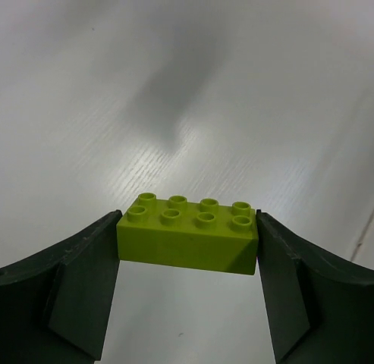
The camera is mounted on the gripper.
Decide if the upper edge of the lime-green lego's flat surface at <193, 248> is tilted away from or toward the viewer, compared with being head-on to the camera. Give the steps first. Normal (right, down, forward): (-0.13, 0.34, -0.93)
Result: toward
